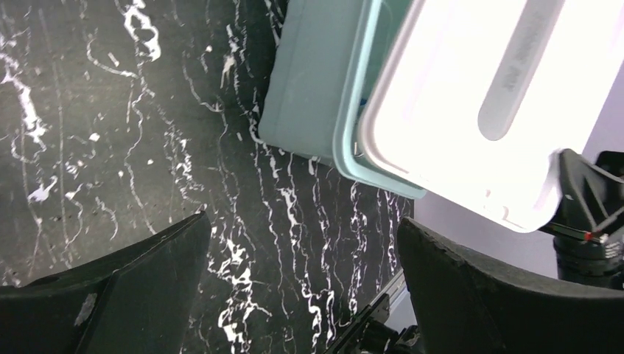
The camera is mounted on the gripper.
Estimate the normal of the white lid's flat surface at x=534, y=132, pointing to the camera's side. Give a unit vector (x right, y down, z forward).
(0.29, 0.12, -0.95)
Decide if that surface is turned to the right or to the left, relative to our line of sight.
right
